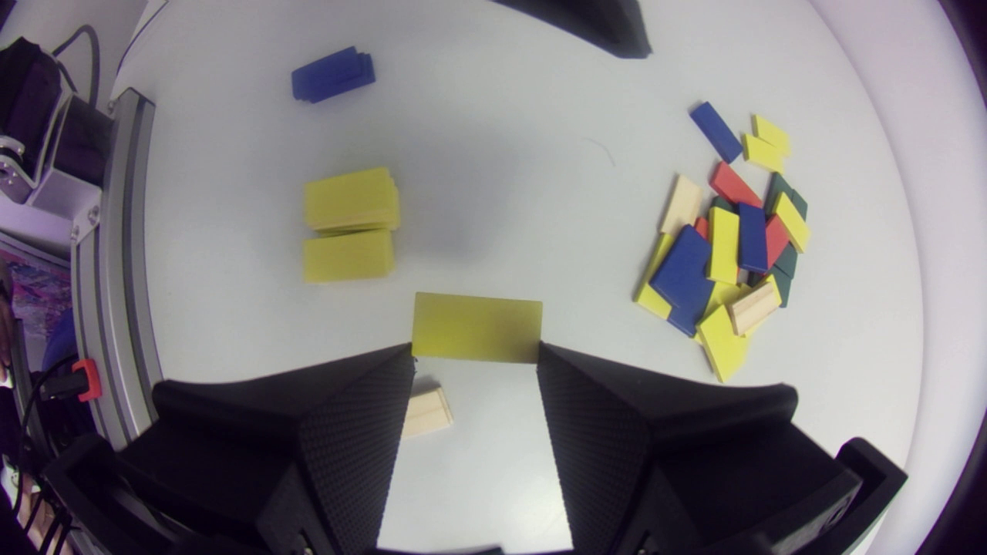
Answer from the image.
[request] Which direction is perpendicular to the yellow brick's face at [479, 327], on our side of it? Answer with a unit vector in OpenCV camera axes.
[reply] (0.08, -0.09, -0.99)
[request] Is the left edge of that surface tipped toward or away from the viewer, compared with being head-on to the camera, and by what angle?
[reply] 3 degrees toward the viewer.
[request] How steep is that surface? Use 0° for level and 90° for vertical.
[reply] 1 degree.
